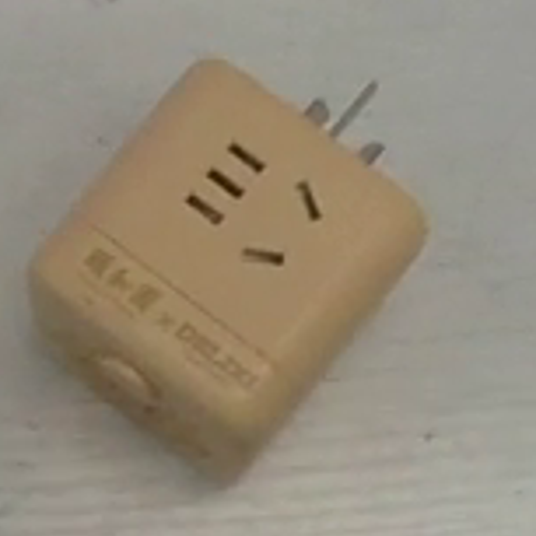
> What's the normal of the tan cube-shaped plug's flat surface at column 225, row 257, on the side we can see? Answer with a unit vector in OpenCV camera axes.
(0.12, -0.30, -0.95)
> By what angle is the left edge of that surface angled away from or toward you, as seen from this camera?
Toward by 6°.
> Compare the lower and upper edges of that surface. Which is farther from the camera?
Upper.
